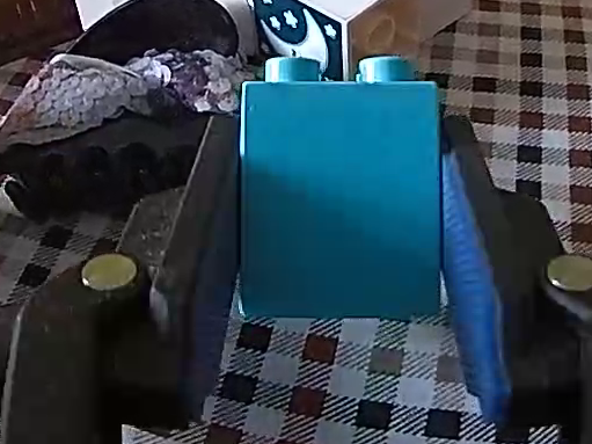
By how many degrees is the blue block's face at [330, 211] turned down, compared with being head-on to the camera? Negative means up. 8
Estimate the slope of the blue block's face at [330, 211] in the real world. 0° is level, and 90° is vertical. 43°
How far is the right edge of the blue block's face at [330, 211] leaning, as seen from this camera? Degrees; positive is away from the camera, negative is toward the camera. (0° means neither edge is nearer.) -2
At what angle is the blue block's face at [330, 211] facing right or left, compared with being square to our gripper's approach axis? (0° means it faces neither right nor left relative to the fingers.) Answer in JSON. {"direction": "left", "degrees": 2}
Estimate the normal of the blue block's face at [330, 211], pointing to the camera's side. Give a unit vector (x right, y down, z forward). x=-0.09, y=0.15, z=-0.99
